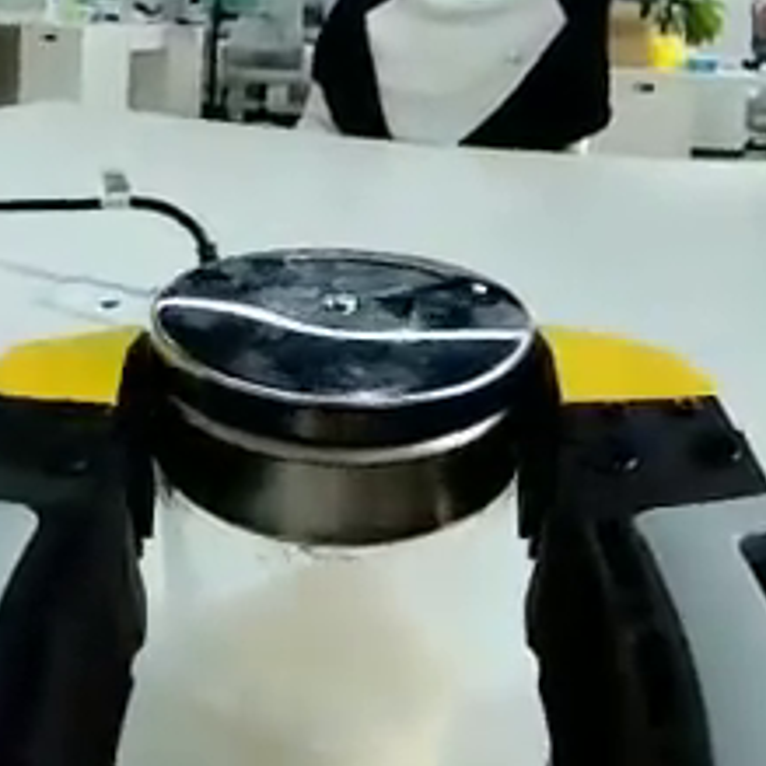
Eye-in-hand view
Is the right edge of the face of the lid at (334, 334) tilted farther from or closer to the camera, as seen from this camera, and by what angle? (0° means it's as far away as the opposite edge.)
farther by 5°
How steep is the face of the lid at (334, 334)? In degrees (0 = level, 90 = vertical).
6°
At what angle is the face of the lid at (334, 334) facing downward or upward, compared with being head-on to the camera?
up by 59°
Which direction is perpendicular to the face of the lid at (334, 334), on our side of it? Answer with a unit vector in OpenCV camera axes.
x=0.07, y=-0.82, z=-0.57
